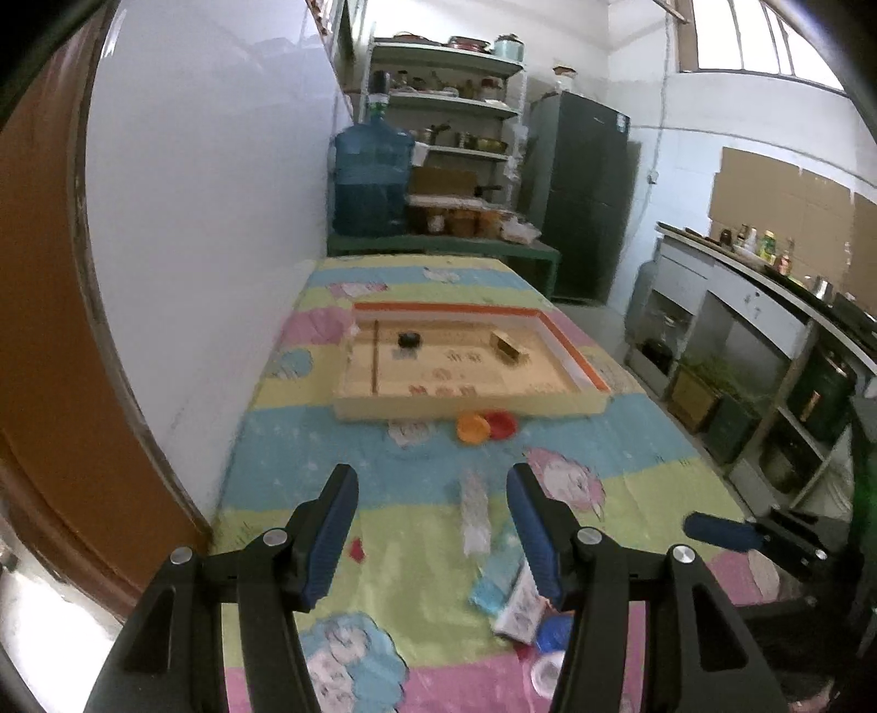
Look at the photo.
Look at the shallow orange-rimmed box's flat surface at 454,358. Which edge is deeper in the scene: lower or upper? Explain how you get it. Normal (right, down, forward): x=0.11, y=-0.85, z=-0.52
Result: upper
